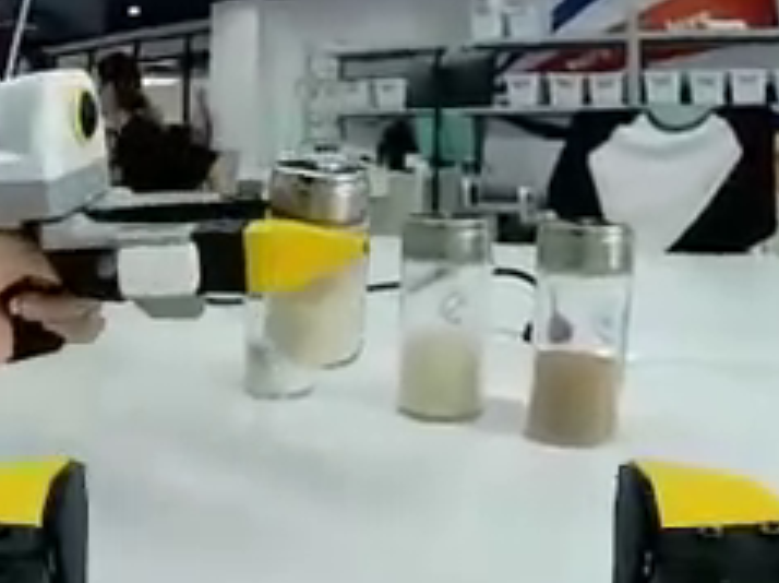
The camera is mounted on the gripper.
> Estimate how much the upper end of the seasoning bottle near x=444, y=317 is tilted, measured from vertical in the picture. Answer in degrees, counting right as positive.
-1
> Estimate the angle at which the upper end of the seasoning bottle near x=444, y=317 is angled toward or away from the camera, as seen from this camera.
16 degrees toward the camera
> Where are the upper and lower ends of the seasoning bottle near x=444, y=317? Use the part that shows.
x=442, y=214 and x=444, y=420
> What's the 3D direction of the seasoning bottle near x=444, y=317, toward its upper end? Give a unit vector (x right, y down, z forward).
x=-0.03, y=-0.97, z=-0.23
